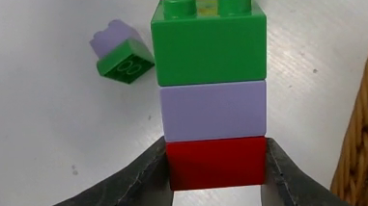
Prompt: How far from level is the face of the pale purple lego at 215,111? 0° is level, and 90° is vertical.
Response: 36°

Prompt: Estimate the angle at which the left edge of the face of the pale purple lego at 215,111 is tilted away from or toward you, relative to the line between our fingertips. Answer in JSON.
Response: {"direction": "toward", "degrees": 3}

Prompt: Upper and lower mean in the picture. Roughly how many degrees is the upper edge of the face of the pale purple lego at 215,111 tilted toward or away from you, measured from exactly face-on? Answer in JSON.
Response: {"direction": "toward", "degrees": 29}

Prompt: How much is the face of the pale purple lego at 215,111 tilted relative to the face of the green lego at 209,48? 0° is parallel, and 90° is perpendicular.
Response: 2°

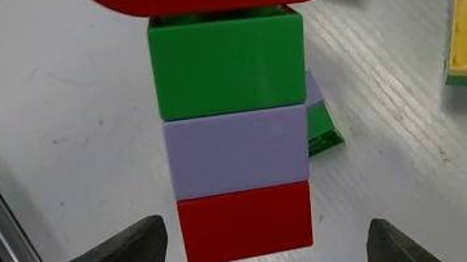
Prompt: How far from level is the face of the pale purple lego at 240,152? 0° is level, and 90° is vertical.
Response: 39°

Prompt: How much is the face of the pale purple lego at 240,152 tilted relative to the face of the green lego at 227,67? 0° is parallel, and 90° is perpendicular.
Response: 2°

